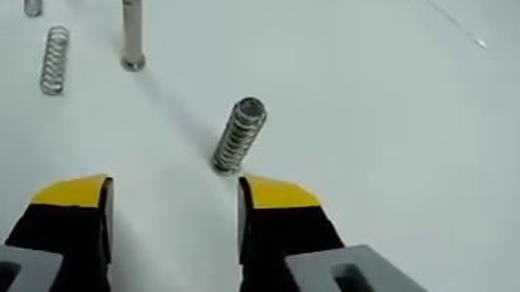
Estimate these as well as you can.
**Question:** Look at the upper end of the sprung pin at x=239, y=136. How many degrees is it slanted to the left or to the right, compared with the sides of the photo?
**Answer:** Right by 26°

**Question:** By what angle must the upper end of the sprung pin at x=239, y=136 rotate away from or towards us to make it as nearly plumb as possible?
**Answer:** Turn it towards us by 3°

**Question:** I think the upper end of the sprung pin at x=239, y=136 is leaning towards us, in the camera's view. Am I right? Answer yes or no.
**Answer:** Yes

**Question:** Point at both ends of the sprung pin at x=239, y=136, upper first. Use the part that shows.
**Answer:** x=256, y=98 and x=220, y=173

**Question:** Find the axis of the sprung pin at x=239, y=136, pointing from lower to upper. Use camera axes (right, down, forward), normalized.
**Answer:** [0.30, -0.51, -0.81]

